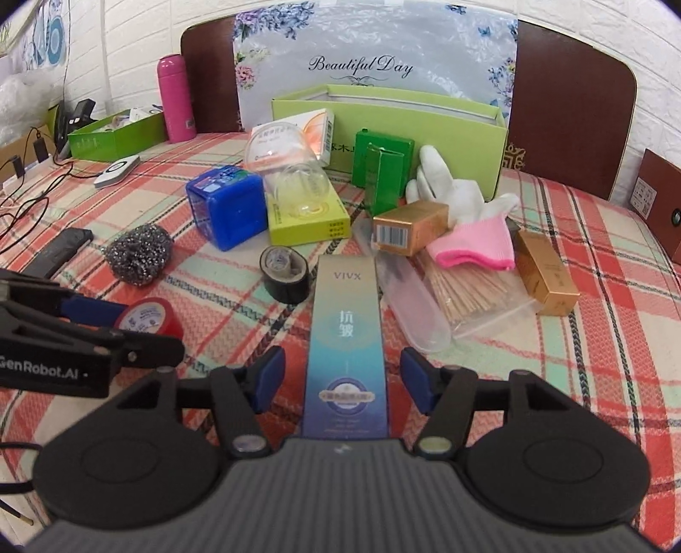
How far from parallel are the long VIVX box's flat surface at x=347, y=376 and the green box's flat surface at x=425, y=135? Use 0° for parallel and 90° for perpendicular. 89 deg
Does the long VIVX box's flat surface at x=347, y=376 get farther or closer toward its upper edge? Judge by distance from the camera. Farther
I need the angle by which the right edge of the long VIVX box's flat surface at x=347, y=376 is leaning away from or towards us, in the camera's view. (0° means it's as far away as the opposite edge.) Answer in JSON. {"direction": "away", "degrees": 2}
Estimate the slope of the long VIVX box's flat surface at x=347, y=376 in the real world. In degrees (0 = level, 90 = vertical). 1 deg
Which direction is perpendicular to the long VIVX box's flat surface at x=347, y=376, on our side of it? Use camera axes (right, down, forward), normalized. (0.02, -0.75, -0.66)
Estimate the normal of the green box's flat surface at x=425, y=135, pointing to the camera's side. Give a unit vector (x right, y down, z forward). (-0.40, 0.62, -0.68)
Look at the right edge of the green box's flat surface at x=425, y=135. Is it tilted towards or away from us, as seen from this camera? Towards
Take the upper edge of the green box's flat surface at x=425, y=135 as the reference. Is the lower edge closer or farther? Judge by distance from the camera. Farther
